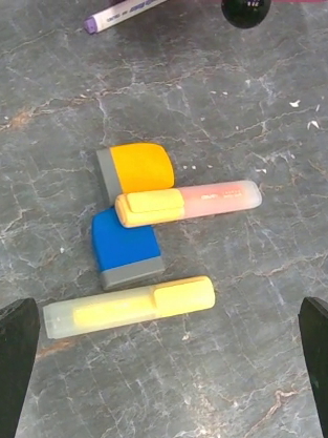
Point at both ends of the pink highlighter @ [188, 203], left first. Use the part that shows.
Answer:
[116, 213] and [261, 193]
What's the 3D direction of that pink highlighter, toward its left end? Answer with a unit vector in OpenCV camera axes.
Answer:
(-0.85, 0.13, -0.51)
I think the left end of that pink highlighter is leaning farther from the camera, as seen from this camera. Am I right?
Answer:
No.
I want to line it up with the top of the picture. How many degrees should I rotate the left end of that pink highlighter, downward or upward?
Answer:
Turn it upward by 8 degrees.
